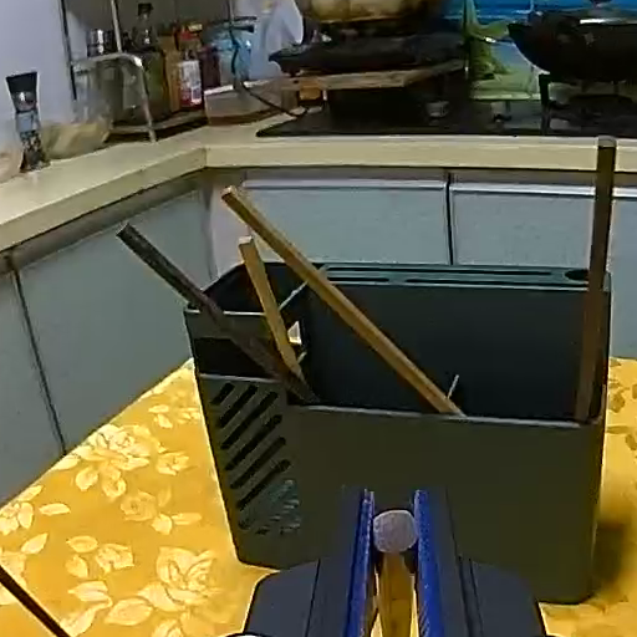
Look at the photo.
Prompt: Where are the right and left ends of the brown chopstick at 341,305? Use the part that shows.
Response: 457,419 and 225,190

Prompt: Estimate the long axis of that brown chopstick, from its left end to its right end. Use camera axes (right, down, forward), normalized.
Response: (0.69, 0.67, 0.28)

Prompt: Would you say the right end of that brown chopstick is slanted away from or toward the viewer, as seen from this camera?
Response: away

